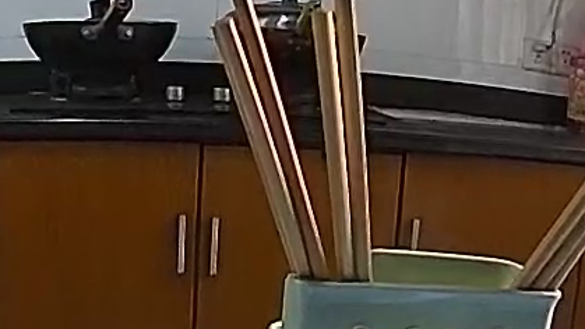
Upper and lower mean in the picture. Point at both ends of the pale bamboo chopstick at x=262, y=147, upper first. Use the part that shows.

x=220, y=19 and x=302, y=277

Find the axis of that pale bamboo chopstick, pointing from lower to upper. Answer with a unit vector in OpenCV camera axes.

(-0.25, -0.87, -0.43)

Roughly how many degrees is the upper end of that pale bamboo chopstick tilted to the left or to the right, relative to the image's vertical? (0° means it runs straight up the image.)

To the left by 18 deg.

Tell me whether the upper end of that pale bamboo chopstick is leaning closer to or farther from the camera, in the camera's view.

Closer to the camera.

